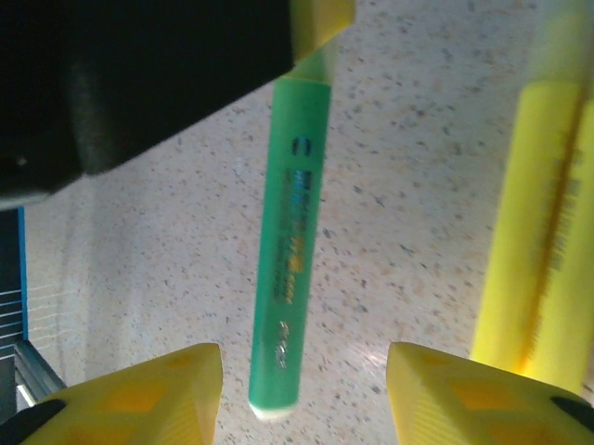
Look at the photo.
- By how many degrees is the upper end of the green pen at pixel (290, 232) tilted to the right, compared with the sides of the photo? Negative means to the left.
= 5
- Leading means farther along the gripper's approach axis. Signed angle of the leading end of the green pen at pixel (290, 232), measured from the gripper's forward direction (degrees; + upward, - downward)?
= 74
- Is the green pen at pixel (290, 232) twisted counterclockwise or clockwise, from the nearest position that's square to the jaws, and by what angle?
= clockwise by 6 deg
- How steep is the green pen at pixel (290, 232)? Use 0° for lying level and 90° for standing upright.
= 0 deg
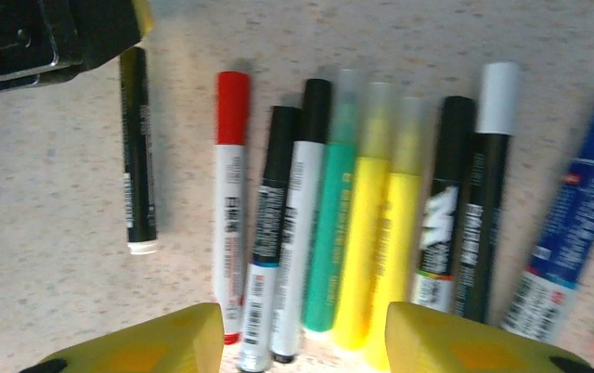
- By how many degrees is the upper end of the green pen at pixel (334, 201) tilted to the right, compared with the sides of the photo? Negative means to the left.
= 8
